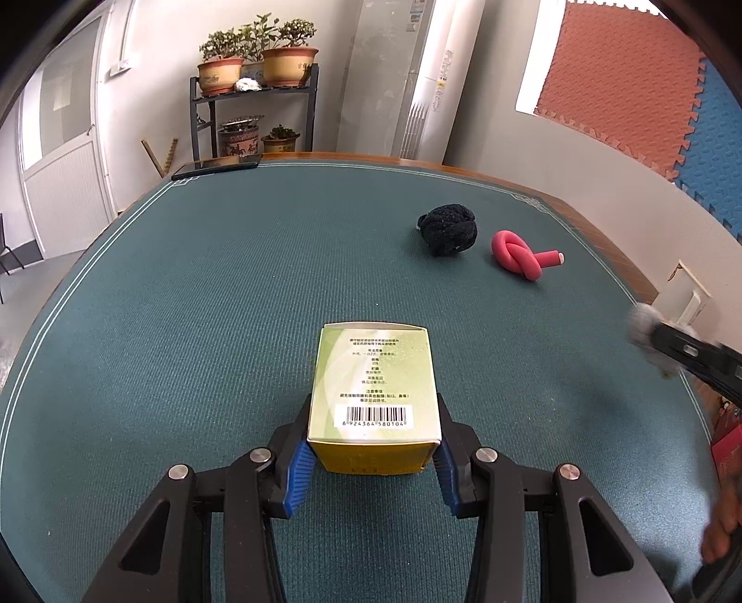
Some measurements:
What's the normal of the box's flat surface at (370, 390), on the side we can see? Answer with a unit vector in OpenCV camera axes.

[0.01, -0.72, -0.69]

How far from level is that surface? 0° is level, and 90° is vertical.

7 degrees

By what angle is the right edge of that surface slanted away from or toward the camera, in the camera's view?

1 degree away

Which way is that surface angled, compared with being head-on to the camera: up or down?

Up

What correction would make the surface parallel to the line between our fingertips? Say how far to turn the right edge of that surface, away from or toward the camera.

0 degrees

